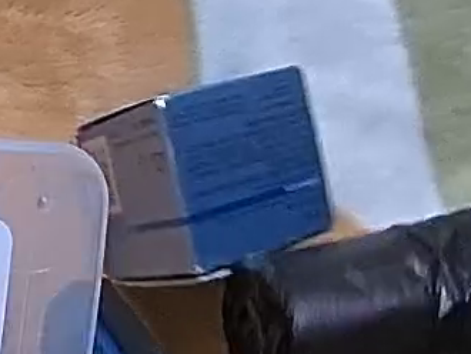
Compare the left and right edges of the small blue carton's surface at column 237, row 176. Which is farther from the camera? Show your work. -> Normal (right, down, forward): x=0.58, y=-0.07, z=-0.81
Result: the right edge
